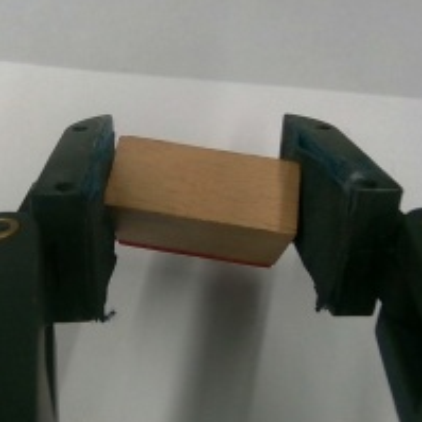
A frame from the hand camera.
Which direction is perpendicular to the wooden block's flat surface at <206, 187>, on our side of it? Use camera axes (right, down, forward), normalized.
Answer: [0.14, -0.35, -0.93]
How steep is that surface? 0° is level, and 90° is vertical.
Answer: 8°
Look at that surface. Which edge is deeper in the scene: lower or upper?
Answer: upper
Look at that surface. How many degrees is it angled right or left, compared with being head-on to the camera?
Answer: right by 8°
